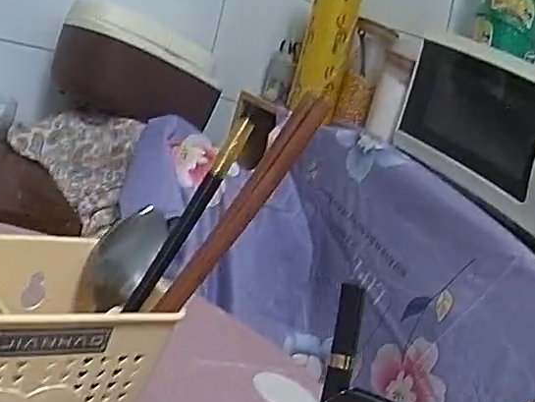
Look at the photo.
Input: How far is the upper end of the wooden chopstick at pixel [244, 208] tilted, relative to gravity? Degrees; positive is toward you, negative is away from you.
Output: -17
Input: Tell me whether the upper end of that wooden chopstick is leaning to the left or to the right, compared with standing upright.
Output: right
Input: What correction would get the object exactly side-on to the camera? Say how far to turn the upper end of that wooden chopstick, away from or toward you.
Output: turn it toward me by 5 deg
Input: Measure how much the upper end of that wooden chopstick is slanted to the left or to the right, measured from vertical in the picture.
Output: right by 37 deg
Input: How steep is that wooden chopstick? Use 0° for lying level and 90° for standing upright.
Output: 66 deg
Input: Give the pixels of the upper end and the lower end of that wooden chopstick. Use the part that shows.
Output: [321, 99] and [160, 315]
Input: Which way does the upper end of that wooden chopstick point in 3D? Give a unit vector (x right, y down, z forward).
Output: x=0.62, y=-0.78, z=0.11
